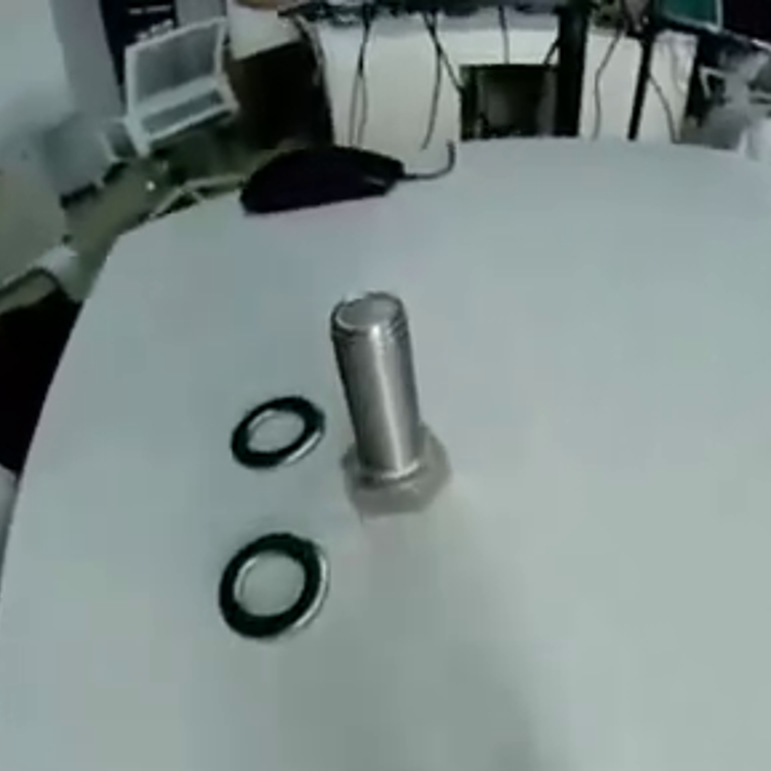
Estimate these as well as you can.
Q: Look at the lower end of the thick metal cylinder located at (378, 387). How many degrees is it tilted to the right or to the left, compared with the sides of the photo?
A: 9 degrees right.
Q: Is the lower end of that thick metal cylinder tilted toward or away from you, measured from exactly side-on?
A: Away.
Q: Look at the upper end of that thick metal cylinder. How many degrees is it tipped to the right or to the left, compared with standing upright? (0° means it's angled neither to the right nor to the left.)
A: 1 degree right.
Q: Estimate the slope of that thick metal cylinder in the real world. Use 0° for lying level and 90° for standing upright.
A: 88 degrees.
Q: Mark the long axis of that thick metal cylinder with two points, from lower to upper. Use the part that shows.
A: (394, 479) and (365, 295)
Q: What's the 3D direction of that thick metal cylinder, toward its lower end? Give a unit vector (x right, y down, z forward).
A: x=0.12, y=0.76, z=0.63
